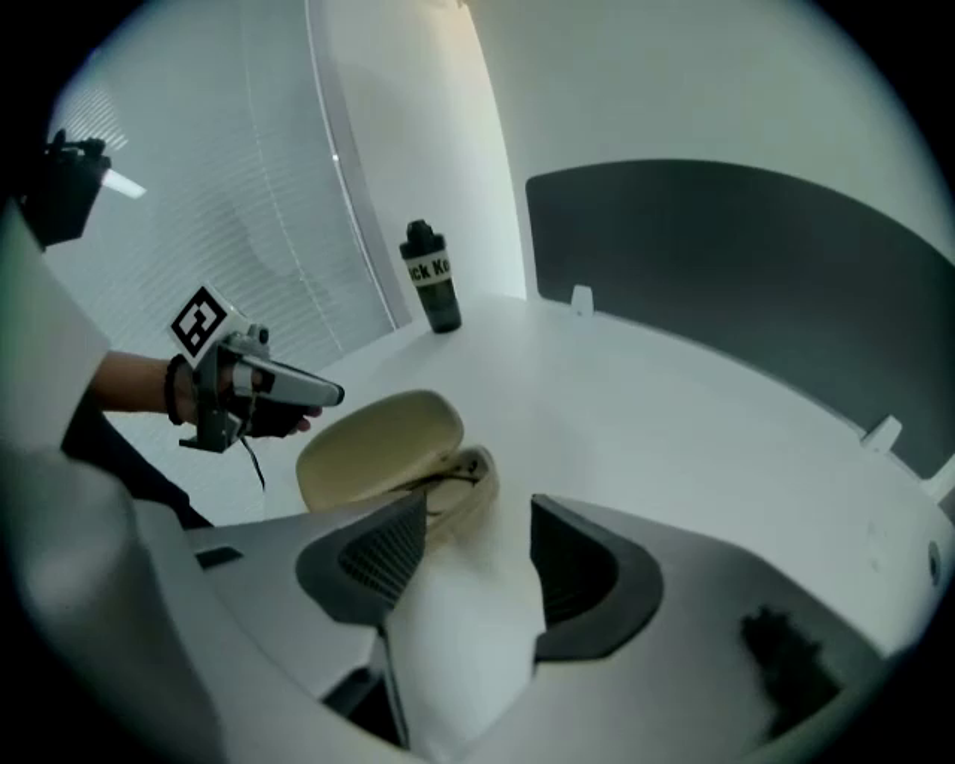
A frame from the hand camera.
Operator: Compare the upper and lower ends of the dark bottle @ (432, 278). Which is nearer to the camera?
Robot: the upper end
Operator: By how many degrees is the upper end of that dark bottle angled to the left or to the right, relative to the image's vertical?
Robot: 15° to the left
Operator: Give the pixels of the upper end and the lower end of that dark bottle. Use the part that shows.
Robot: (417, 220) and (446, 332)
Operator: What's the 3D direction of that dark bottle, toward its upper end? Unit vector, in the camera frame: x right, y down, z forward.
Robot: (-0.16, -0.73, -0.67)
